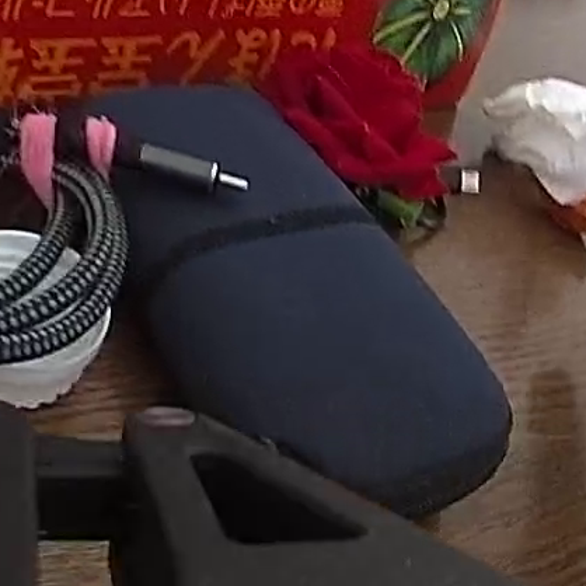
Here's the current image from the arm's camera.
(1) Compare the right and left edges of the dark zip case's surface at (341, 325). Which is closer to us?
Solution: Left
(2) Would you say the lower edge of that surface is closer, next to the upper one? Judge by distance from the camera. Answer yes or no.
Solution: Yes
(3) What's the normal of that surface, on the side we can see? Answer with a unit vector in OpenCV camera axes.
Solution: [0.35, -0.72, -0.60]
